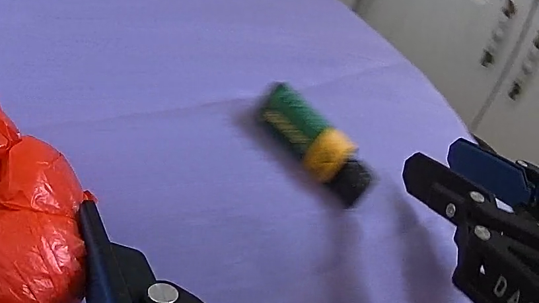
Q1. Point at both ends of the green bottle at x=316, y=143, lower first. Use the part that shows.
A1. x=361, y=196 and x=267, y=92

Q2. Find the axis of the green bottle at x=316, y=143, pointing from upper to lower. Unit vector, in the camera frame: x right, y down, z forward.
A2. (0.70, 0.71, -0.12)

